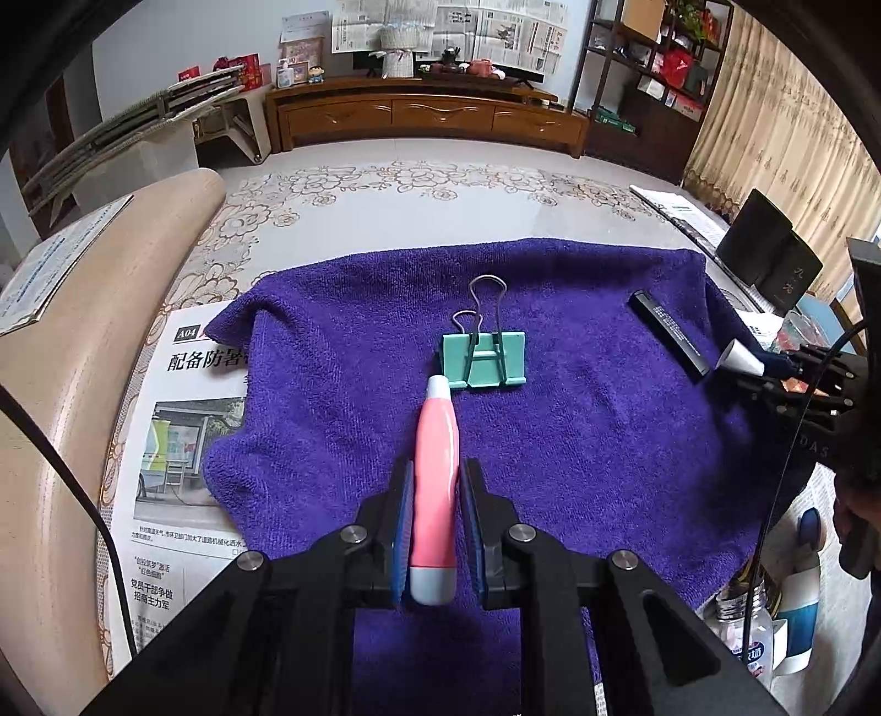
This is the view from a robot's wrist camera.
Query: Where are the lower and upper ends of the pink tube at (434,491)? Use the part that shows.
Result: (429,606) and (439,375)
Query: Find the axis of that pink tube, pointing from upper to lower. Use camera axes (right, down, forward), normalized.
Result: (-0.03, 0.83, -0.56)
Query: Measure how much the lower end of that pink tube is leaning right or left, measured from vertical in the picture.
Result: Left by 3°.
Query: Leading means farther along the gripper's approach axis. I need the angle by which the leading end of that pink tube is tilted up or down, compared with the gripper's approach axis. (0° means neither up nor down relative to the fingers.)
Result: Up by 45°.
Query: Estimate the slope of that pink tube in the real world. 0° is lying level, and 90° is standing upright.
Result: 4°.
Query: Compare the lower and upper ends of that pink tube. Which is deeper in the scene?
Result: Upper.
